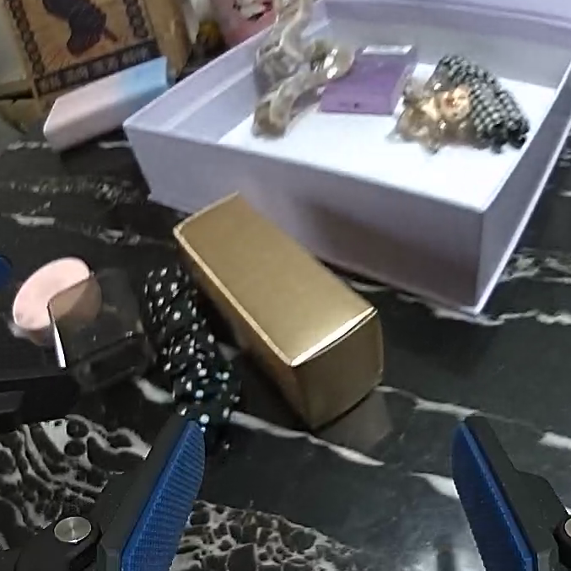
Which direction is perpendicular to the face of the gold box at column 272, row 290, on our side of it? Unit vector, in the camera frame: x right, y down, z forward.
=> x=-0.21, y=-0.67, z=-0.71
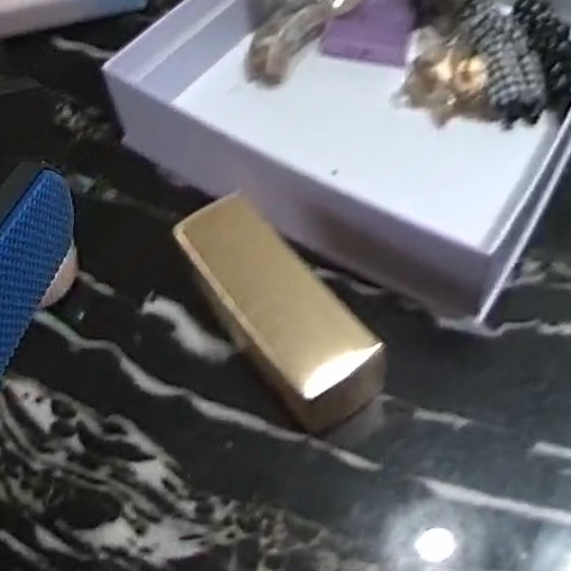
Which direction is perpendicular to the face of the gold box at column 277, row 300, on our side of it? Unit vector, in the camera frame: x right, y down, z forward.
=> x=-0.11, y=-0.50, z=-0.86
